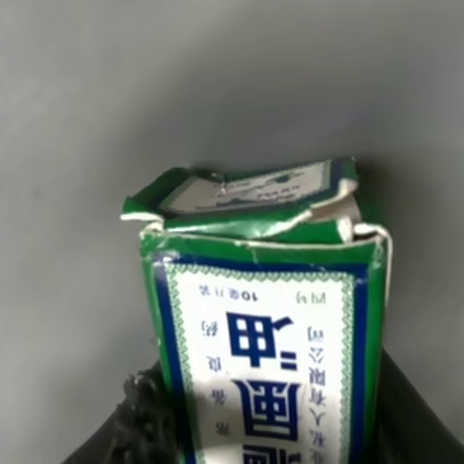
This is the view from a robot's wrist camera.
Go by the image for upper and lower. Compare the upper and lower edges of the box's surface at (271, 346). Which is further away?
the lower edge
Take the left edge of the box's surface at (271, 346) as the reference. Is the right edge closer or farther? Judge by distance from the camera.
closer
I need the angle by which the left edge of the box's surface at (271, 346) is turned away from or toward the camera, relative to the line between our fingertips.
9 degrees away from the camera
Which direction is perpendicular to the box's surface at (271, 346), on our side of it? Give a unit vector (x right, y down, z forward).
(-0.24, 0.41, -0.88)
